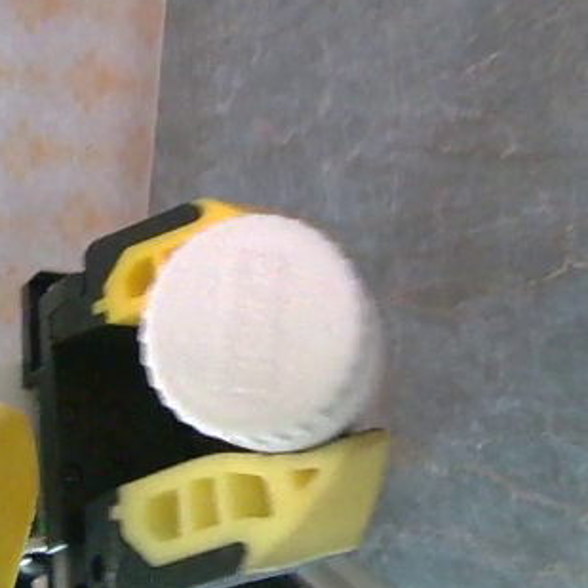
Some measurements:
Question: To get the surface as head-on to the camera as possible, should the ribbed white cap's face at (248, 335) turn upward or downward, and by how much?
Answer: Turn it 5 degrees down.

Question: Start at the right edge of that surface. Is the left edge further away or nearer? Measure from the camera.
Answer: Further away.

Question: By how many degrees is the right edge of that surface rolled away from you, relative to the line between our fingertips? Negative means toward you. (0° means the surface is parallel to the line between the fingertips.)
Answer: -4

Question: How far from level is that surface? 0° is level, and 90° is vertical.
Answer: 47 degrees.

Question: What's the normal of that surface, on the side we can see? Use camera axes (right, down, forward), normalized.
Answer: [-0.13, -0.14, -0.98]

